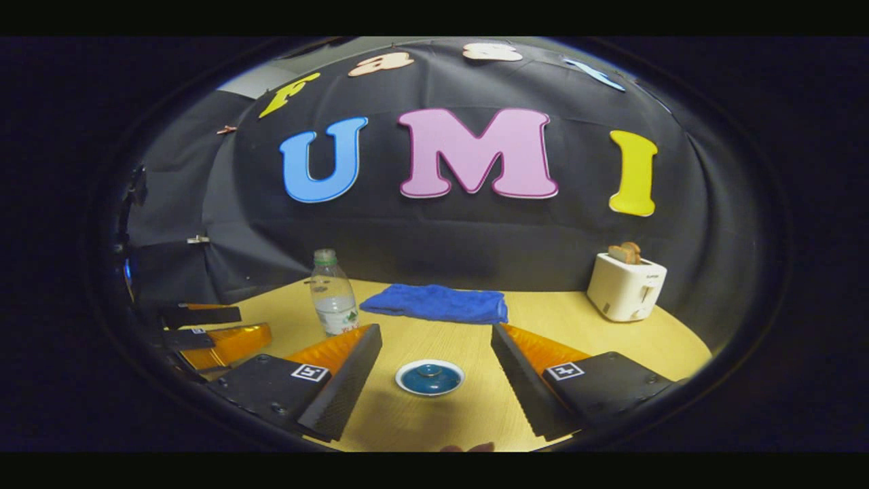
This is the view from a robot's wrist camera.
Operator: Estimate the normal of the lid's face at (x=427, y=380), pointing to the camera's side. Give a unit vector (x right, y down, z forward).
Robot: [-0.06, -0.95, -0.30]
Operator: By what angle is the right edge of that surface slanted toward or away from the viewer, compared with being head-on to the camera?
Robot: Toward the viewer by 5 degrees
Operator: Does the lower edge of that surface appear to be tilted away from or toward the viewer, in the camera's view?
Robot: Toward the viewer
